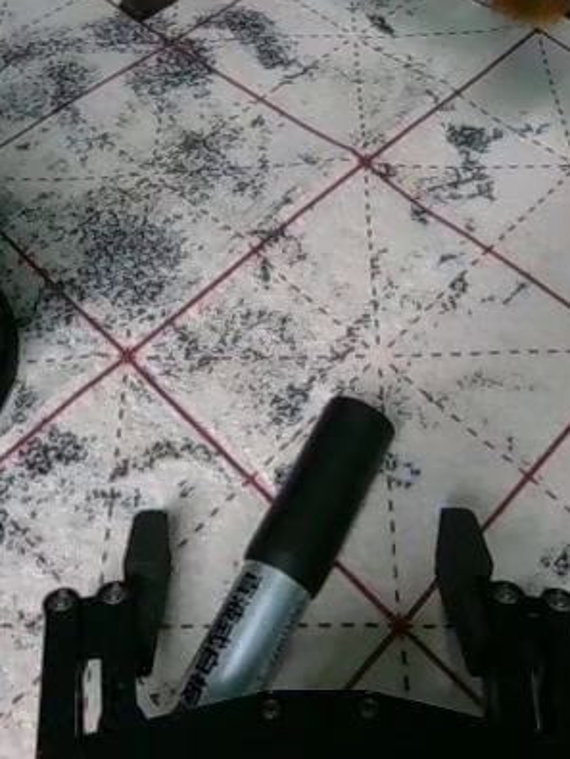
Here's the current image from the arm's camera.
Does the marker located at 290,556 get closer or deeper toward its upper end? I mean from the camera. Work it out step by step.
Ends: upper 371,406; lower 200,723
Axis, lower to upper (right, down, forward): (0.48, -0.79, 0.37)
Result: deeper

